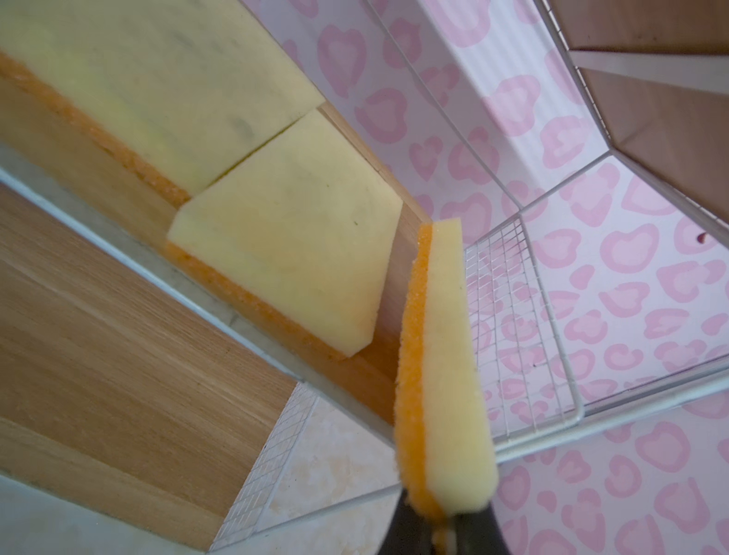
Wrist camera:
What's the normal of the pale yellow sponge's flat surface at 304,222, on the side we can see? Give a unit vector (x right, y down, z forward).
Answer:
x=0.64, y=-0.50, z=-0.59
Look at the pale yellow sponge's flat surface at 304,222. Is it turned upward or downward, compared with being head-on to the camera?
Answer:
up
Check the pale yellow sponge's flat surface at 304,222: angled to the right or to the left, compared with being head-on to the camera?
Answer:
right
